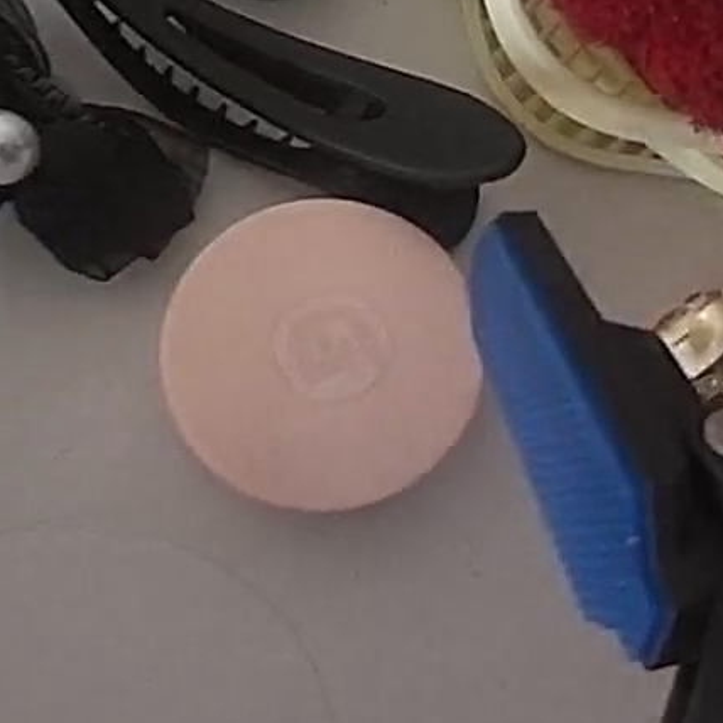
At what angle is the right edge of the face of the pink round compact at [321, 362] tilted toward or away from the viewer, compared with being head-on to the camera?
6 degrees away.
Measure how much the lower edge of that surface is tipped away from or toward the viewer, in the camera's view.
9 degrees toward.
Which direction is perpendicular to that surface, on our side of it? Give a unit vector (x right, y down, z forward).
[0.14, -0.16, -0.98]
